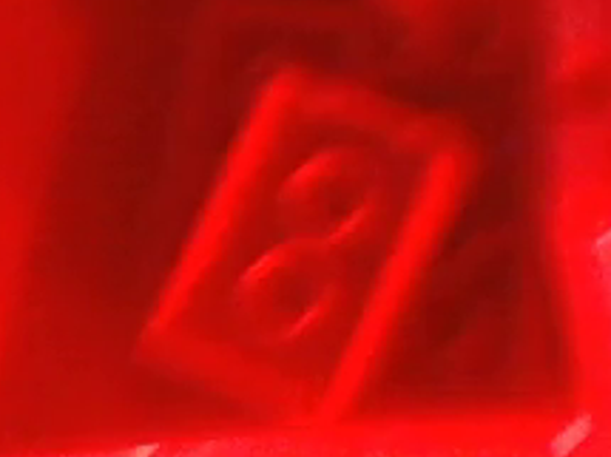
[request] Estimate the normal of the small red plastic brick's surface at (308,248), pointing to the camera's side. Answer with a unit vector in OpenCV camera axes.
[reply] x=-0.39, y=-0.20, z=-0.90
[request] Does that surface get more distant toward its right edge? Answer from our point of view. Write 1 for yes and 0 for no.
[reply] 0
